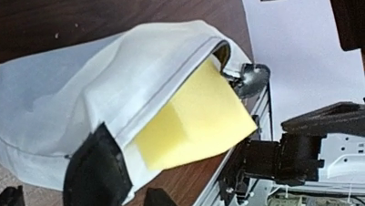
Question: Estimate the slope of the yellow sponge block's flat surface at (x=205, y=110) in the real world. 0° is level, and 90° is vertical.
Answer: 23 degrees

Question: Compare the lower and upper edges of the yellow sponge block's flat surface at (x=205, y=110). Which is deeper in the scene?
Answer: Upper

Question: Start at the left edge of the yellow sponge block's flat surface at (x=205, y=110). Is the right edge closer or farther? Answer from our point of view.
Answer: Farther

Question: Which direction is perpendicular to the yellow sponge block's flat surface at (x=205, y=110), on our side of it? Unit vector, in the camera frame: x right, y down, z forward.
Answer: [0.73, -0.33, -0.60]

